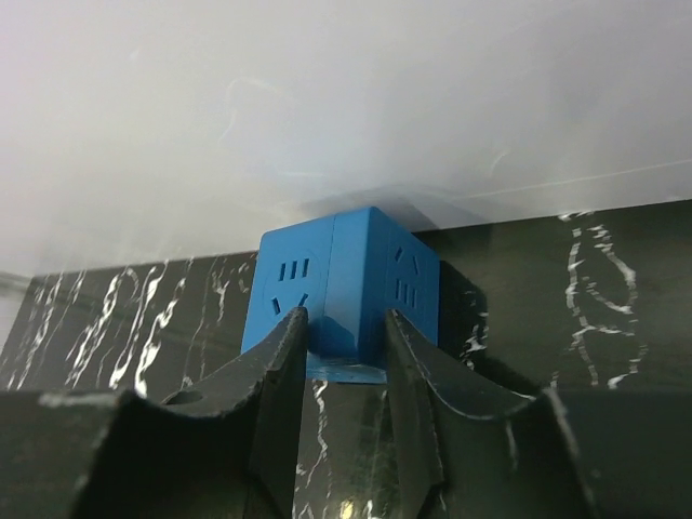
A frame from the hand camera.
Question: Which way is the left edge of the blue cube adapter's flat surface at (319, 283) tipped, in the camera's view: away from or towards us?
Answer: away

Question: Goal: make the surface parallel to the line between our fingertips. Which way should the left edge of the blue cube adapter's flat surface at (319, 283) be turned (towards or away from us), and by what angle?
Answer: turn it towards us by 35°

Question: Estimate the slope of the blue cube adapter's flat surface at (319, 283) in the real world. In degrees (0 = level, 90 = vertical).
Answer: 1°

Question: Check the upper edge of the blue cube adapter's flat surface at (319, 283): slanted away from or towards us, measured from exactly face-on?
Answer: away

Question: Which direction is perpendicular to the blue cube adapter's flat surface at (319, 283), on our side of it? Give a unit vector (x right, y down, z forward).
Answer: x=-0.59, y=-0.34, z=-0.73

